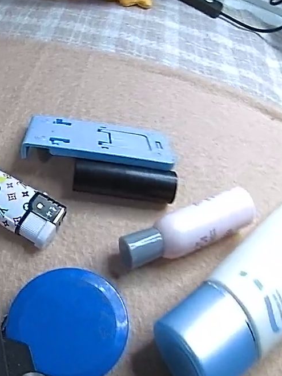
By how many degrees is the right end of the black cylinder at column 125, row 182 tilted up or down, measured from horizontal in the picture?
9 deg down.
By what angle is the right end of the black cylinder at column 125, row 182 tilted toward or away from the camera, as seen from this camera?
8 deg away from the camera.
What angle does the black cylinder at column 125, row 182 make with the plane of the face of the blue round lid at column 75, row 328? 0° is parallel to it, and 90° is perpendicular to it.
1 deg.
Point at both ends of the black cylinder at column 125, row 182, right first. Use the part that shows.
column 177, row 191 and column 73, row 174
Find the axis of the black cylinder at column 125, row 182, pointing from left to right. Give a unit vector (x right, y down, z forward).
[0.97, 0.15, 0.18]
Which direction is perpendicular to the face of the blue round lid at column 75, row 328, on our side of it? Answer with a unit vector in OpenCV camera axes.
[0.22, -0.51, -0.83]
